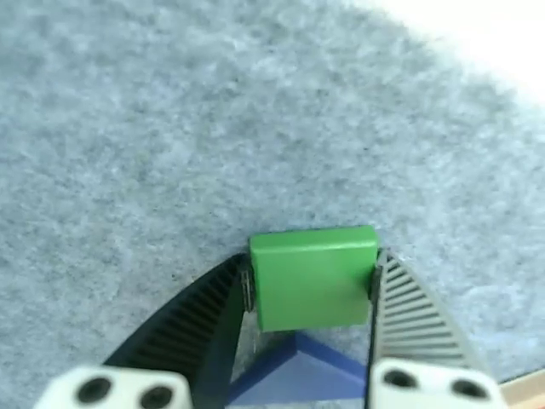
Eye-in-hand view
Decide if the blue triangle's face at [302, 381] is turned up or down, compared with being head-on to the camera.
Down

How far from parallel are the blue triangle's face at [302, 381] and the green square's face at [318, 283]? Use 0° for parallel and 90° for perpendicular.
1 degree

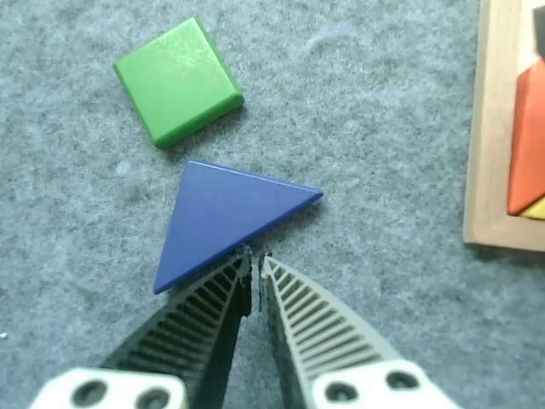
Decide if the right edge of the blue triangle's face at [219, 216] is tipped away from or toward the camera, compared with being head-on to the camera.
Toward the camera

